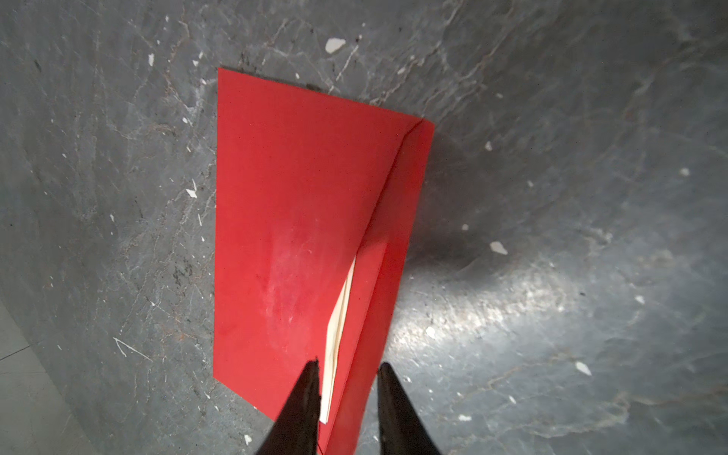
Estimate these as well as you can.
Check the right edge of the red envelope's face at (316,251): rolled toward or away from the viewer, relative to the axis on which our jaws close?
Toward

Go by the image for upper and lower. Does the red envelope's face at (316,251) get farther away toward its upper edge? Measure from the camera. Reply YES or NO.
NO

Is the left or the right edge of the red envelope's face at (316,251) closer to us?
The right edge

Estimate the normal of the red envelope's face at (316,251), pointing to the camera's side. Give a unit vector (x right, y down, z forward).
[-0.36, 0.27, -0.90]

